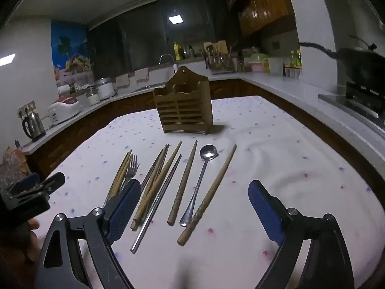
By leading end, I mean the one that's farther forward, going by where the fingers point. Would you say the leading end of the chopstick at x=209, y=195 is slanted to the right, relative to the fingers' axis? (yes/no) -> Yes
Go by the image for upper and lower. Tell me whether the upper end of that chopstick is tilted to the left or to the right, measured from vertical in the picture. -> To the right
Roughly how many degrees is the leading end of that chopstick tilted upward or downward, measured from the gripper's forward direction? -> 17 degrees upward
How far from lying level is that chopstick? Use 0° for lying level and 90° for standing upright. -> 1 degree
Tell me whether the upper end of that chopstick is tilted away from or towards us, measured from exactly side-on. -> Away from us
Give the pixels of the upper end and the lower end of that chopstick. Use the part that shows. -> x=236, y=144 and x=179, y=244
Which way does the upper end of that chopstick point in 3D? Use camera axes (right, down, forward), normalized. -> [0.47, -0.49, 0.73]
